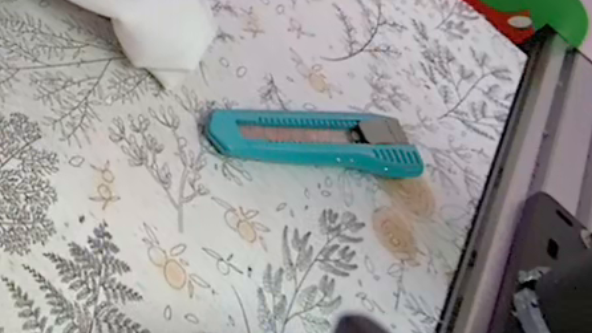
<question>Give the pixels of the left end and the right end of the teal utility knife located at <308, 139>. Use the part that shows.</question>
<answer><204, 130> and <421, 148></answer>
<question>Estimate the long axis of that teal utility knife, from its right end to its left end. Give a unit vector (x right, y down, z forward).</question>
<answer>(-0.72, 0.00, -0.70)</answer>
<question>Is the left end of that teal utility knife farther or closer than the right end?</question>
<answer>Closer</answer>
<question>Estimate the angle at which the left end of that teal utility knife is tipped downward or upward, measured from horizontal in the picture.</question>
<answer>Upward by 5°</answer>
